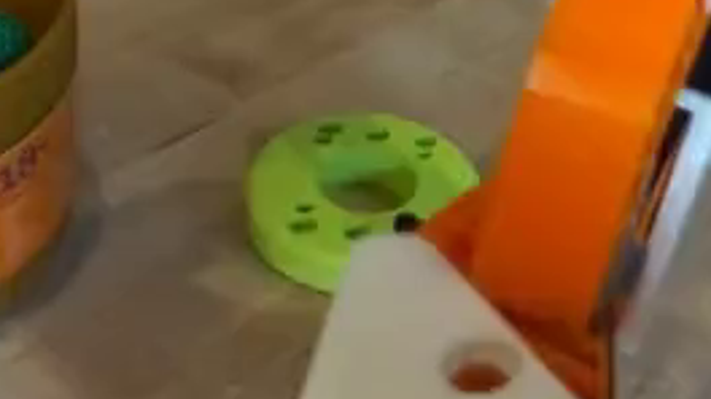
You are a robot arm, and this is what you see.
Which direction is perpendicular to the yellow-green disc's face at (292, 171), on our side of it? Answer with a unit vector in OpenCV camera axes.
x=0.06, y=-0.73, z=-0.68
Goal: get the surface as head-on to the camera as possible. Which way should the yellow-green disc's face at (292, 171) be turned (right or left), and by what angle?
turn it 2° left
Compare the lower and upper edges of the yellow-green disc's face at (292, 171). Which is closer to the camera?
lower
